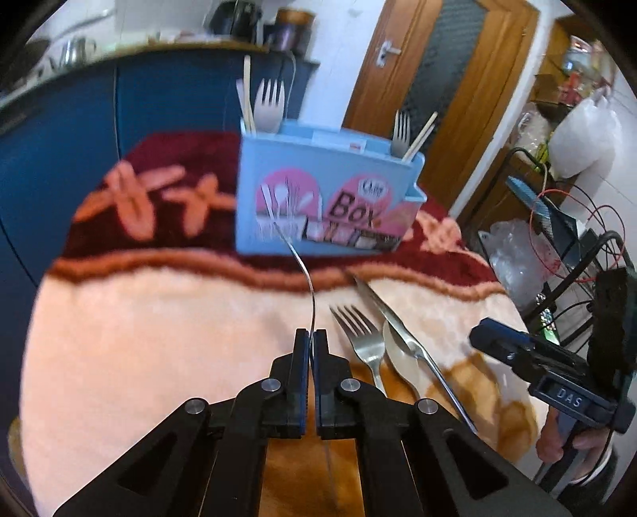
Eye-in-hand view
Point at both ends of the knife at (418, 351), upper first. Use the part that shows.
(352, 272) and (479, 432)
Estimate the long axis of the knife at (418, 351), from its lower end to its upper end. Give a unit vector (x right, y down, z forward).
x=-0.57, y=-0.69, z=0.45
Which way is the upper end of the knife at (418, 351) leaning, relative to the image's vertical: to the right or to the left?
left
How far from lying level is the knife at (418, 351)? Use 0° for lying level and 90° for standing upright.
0 degrees
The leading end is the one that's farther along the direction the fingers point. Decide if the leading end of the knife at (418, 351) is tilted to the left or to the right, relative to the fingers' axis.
left
